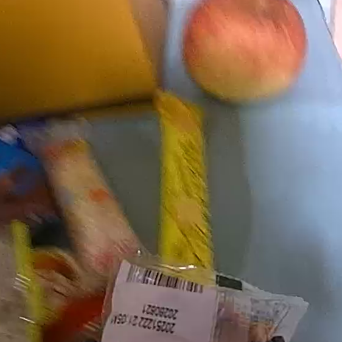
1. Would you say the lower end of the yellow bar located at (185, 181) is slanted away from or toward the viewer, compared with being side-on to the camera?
Toward the viewer.
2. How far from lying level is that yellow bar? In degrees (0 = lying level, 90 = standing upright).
3°.
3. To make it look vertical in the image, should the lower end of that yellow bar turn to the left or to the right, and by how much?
Turn it to the left by 3°.
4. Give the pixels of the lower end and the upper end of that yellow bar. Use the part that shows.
(190, 273) and (181, 90)
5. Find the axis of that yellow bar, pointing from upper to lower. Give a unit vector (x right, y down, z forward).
(0.02, 0.78, -0.63)
